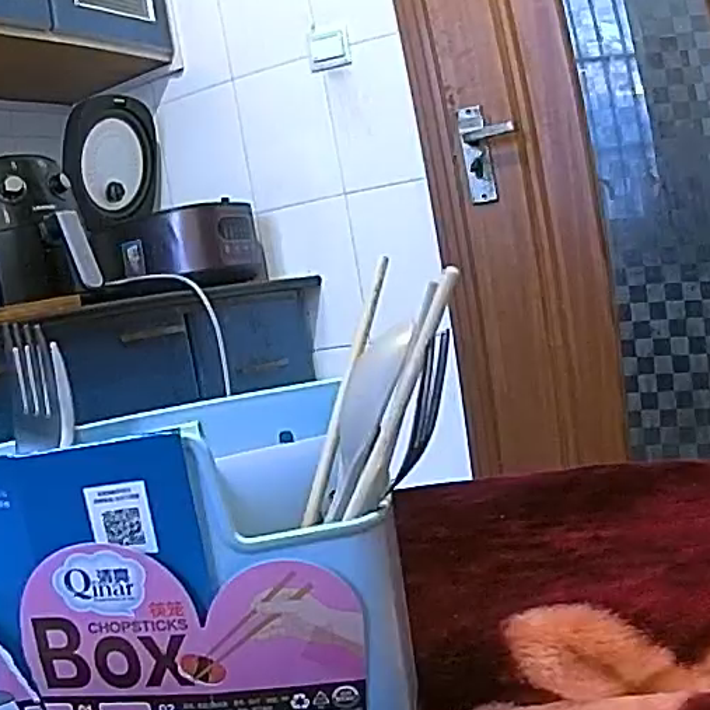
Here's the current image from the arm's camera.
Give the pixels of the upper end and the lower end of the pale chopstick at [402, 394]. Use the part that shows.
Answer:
[449, 264] and [356, 523]
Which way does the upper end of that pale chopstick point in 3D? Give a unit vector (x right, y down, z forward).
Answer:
[0.33, -0.95, -0.02]
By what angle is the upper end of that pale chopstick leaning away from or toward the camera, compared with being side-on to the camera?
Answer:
2° toward the camera
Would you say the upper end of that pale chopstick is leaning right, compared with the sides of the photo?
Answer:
yes
